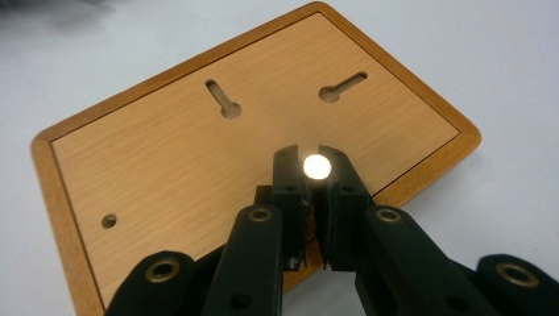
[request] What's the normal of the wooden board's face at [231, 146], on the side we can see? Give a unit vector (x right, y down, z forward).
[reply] [-0.03, -0.46, -0.89]
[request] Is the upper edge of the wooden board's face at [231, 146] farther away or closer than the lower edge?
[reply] Farther away
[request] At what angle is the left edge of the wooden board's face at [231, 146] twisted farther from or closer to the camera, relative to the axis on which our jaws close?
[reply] 2° farther
